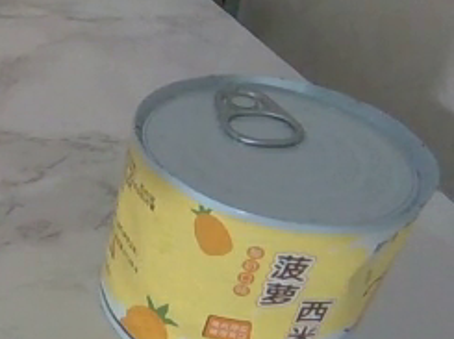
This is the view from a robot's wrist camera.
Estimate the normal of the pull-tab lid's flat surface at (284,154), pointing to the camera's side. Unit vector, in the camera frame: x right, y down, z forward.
x=0.21, y=-0.82, z=-0.53

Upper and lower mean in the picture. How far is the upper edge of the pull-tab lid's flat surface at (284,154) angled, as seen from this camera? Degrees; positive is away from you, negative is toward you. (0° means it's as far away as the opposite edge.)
59

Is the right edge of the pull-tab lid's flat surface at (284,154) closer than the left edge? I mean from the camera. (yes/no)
no

